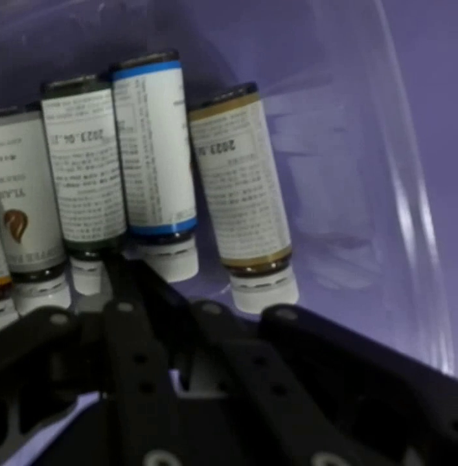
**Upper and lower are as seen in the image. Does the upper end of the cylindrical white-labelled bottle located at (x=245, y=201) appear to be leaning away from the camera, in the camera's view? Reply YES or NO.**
NO

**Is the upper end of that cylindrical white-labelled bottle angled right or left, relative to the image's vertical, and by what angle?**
left by 11°

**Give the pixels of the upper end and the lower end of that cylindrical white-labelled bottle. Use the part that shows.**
(x=223, y=90) and (x=267, y=312)

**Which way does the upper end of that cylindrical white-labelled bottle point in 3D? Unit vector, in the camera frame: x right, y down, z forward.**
(-0.18, -0.94, -0.30)

